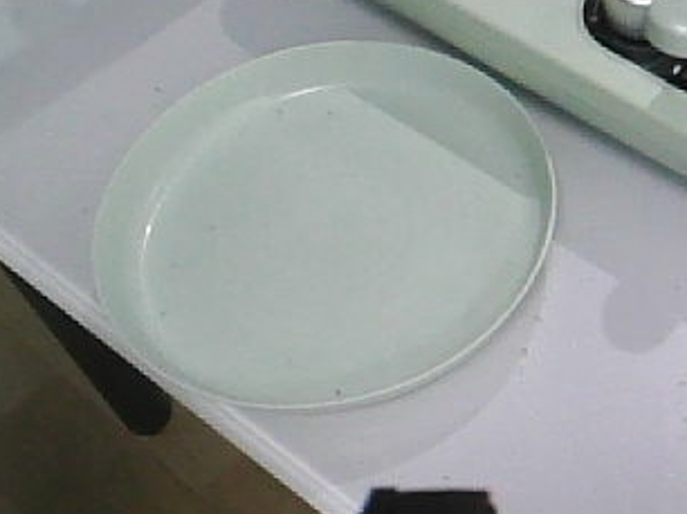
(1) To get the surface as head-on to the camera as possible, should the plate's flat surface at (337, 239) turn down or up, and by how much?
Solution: Turn it 35° down
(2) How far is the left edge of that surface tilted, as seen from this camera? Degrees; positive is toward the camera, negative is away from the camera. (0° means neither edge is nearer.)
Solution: -16
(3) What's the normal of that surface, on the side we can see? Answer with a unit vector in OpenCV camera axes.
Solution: x=-0.23, y=-0.55, z=-0.80
